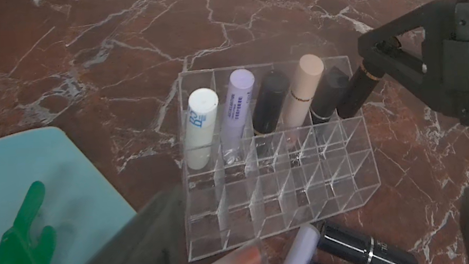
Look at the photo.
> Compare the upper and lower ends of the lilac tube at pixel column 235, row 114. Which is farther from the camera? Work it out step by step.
Ends: upper column 243, row 68; lower column 226, row 163
Axis, lower to upper (right, down, forward): (0.10, -0.63, -0.77)
Result: lower
